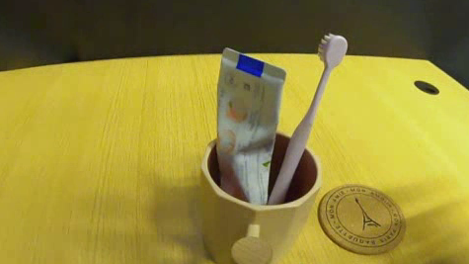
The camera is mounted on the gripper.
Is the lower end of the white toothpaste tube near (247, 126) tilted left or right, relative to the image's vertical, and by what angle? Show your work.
Ends: lower (243, 204); upper (252, 49)
Result: Left by 3°.

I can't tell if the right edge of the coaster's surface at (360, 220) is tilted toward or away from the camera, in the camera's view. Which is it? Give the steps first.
Normal (right, down, forward): [0.10, -0.76, -0.65]
Result: Away.

